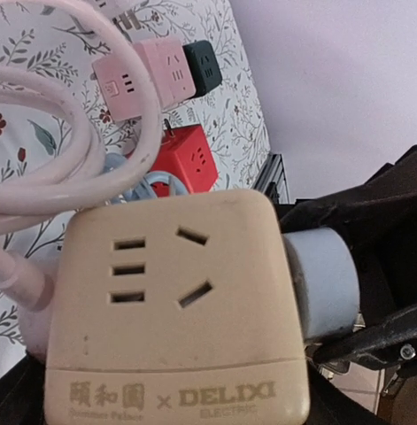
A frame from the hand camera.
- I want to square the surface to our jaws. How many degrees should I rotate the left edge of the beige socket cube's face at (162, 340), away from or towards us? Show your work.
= Normal (right, down, forward): [-0.06, -0.54, -0.84]
Line between the fingertips: [0.99, 0.00, 0.15]
Result: turn it towards us by 11°
